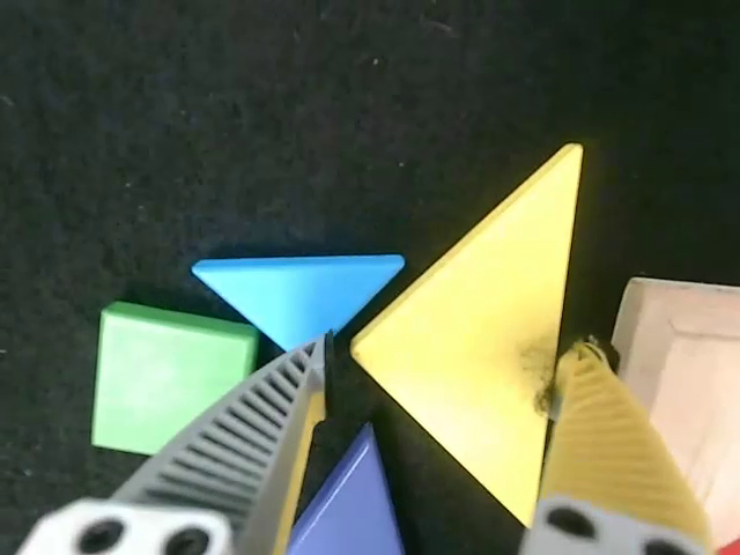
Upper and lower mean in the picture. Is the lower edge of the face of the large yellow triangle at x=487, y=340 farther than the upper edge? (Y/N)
Y
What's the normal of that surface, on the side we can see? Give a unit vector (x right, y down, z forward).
(0.04, 0.27, -0.96)
